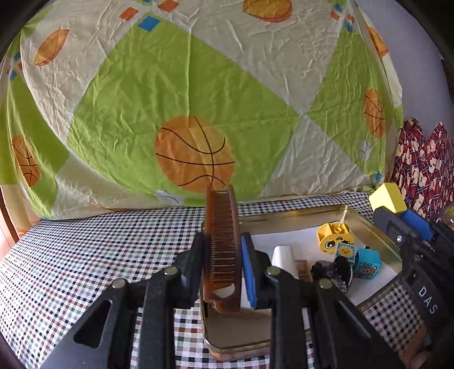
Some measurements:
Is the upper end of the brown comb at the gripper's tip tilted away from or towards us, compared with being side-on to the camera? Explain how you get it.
Ends: upper (x=221, y=186); lower (x=222, y=312)
Axis, lower to upper (right, down, forward): (-0.02, -0.76, 0.64)
Result: away from us
